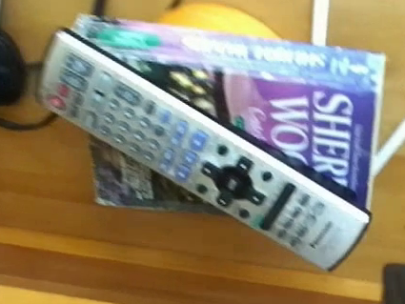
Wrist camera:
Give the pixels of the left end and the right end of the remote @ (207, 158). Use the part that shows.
(41, 59) and (356, 246)
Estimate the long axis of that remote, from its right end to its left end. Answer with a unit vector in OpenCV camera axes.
[-0.86, -0.51, 0.04]
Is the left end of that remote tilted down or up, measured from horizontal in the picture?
up
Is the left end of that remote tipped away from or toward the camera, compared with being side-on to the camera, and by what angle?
2 degrees away from the camera
